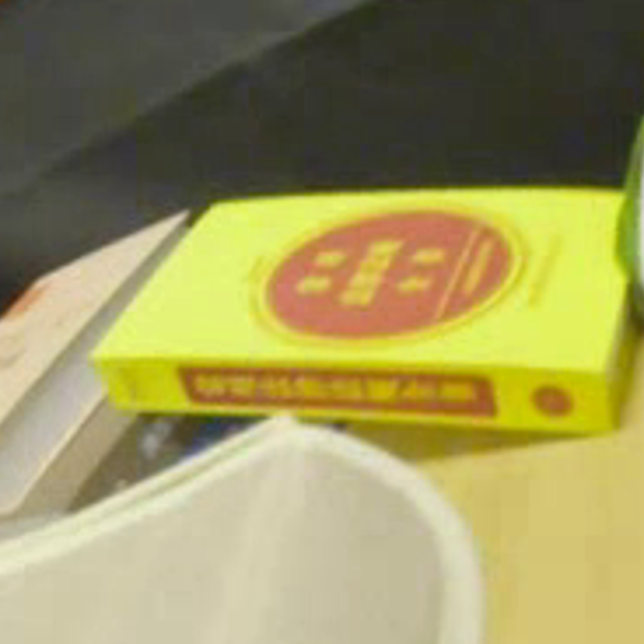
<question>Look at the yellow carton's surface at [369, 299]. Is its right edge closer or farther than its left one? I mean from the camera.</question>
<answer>closer</answer>
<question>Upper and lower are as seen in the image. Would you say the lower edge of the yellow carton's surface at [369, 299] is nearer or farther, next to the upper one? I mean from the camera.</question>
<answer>nearer</answer>
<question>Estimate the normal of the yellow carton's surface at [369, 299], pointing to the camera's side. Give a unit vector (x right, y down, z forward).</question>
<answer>(-0.26, -0.76, -0.60)</answer>
